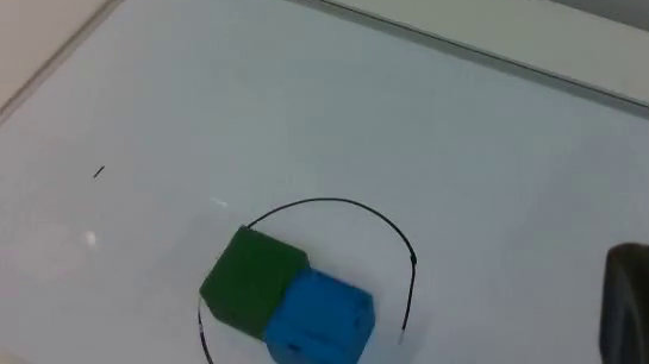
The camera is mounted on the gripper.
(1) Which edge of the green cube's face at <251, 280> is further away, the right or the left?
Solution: the left edge
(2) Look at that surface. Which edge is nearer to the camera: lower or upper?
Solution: the lower edge
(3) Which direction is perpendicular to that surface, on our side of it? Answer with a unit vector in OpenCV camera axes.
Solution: (-0.11, -0.51, -0.85)
